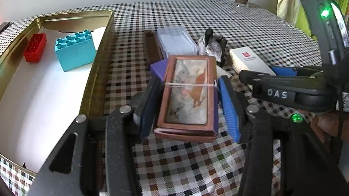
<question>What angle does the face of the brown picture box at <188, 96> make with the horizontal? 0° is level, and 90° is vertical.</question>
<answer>11°</answer>
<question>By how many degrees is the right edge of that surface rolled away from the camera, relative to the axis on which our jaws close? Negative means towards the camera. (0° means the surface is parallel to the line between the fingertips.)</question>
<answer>-1</answer>
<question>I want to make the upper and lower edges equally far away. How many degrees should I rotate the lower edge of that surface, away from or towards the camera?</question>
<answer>Turn it 31° away from the camera</answer>
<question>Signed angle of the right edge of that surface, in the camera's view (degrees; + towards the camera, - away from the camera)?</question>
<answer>1</answer>
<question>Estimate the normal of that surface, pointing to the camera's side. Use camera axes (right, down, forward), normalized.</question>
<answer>(-0.08, -0.50, -0.86)</answer>
